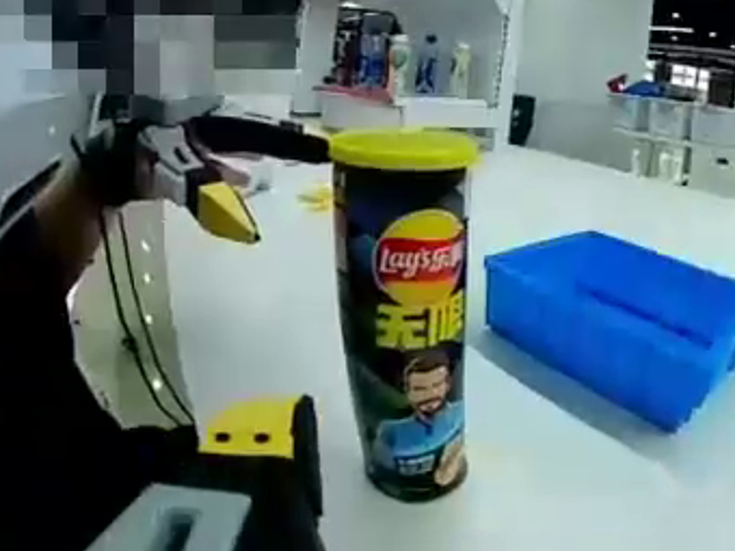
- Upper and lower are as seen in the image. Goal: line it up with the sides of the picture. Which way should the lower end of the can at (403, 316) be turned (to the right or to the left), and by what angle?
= turn it 3° left
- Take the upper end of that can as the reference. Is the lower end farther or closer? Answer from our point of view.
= farther
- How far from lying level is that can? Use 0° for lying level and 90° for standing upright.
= 90°
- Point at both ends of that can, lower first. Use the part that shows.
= (422, 500) and (404, 130)
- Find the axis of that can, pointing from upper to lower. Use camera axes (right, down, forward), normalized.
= (0.03, 0.90, 0.43)
